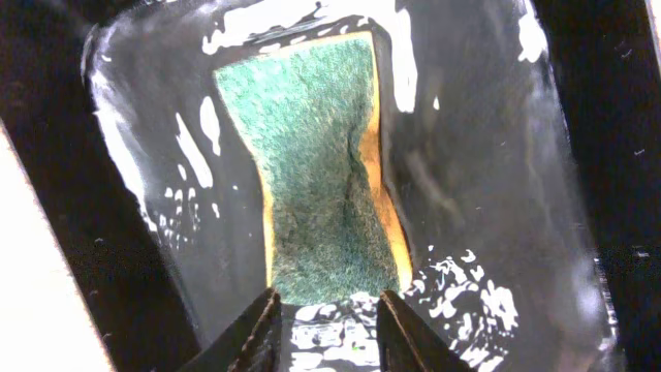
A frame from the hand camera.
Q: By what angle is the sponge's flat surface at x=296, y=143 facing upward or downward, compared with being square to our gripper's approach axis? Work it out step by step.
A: Normal (right, down, forward): x=-0.07, y=0.15, z=-0.99
Fingers: x=0.00, y=-0.42, z=0.91
Result: Up by 16°.
